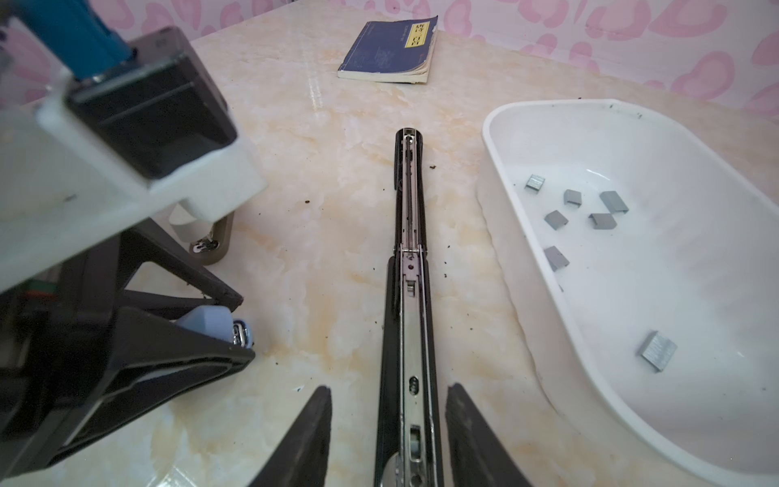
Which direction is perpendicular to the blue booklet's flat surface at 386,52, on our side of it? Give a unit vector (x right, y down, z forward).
x=-0.07, y=-0.58, z=-0.81

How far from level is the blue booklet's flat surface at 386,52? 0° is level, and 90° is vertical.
5°

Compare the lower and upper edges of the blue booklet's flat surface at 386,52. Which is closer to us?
lower

